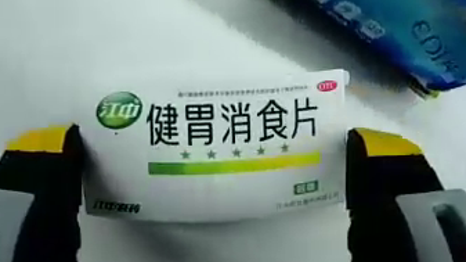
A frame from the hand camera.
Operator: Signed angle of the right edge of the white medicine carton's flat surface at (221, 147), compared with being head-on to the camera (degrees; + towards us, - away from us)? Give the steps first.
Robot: Normal (right, down, forward): x=0.06, y=0.08, z=-1.00
Result: -2
